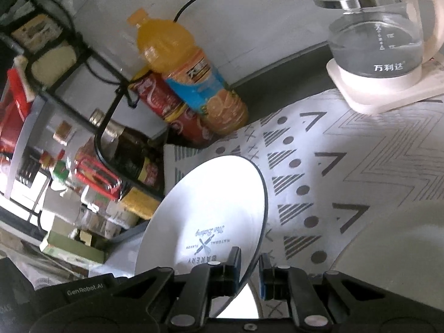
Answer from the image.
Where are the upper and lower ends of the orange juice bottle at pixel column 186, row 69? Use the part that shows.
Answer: column 136, row 11 and column 236, row 131
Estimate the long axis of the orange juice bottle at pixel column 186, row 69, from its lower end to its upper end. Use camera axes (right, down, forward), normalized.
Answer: x=-0.56, y=-0.60, z=-0.57
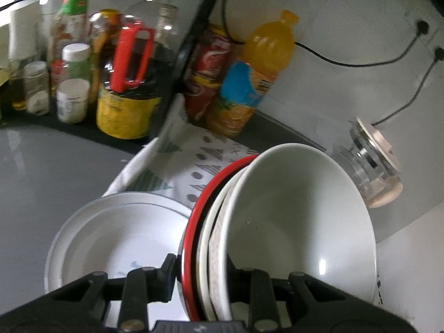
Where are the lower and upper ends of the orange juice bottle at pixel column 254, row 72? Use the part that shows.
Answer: column 217, row 134 and column 292, row 12
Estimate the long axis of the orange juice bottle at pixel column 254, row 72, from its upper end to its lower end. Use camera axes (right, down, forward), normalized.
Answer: x=-0.46, y=0.67, z=0.58
